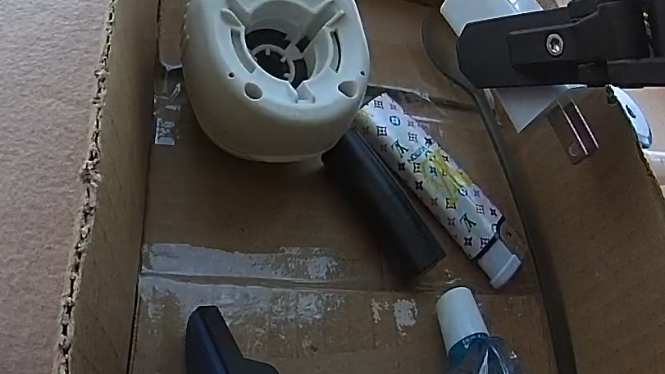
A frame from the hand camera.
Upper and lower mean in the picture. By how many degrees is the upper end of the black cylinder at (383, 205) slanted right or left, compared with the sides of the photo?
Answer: Left by 35°.
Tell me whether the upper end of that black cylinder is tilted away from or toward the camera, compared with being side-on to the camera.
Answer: Away.
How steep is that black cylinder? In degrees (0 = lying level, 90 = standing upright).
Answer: 1°.
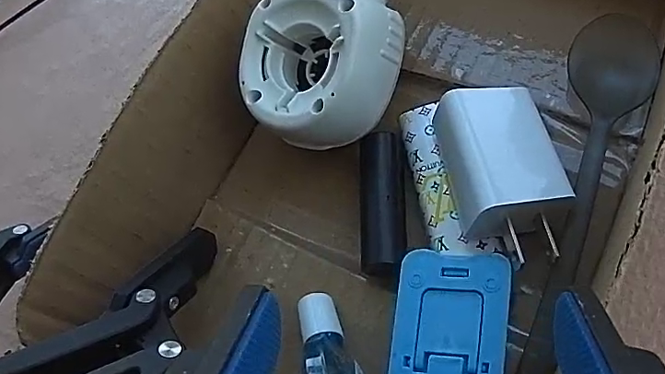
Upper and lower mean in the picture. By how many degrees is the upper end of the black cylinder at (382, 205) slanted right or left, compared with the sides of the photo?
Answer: Left by 1°.
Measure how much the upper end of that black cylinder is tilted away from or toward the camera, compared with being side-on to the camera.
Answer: Away by 25°.
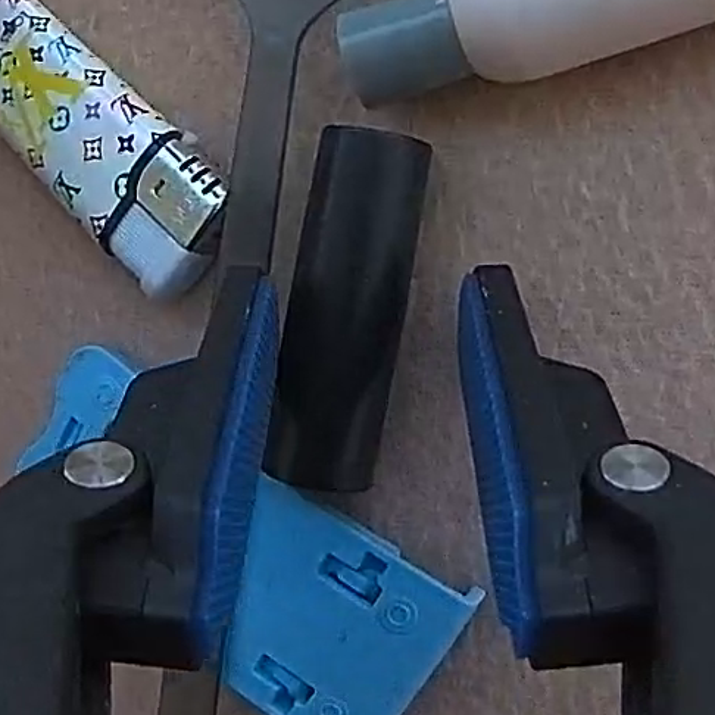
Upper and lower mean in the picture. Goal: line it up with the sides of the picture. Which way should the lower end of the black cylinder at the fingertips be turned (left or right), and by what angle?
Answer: Turn it right by 10°.
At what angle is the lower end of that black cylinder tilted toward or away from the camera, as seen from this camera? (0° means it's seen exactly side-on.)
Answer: Away by 8°.
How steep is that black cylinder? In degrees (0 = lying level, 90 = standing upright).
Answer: 3°.
